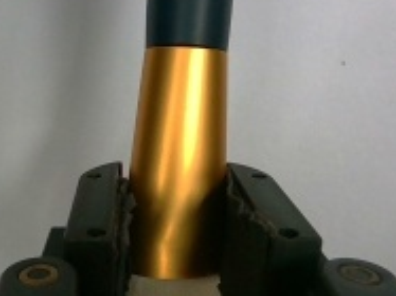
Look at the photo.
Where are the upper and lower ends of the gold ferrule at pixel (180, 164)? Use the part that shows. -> (183, 47) and (177, 279)
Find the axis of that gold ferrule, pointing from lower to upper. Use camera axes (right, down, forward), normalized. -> [0.02, -1.00, 0.08]
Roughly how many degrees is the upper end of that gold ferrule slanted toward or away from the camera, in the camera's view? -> 2° away
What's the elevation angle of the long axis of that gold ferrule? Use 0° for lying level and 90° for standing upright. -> 13°
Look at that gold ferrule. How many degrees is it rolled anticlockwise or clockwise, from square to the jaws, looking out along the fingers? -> 2° clockwise
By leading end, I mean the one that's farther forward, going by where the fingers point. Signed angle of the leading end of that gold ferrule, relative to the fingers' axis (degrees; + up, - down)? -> 73
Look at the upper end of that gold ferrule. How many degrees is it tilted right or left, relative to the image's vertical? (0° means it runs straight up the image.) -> 2° right
